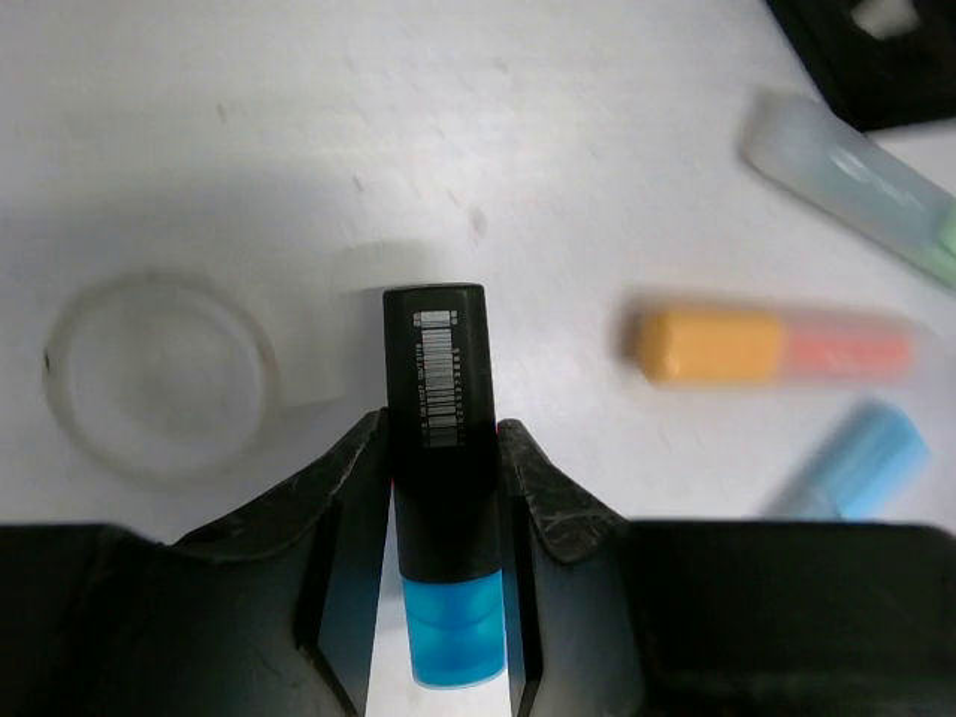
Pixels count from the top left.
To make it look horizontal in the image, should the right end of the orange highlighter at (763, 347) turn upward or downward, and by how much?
turn it 2 degrees up

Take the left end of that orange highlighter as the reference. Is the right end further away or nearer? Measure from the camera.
further away

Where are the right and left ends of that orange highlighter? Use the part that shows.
(915, 351) and (637, 344)

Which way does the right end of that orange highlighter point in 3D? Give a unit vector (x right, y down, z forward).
[0.93, 0.01, 0.36]

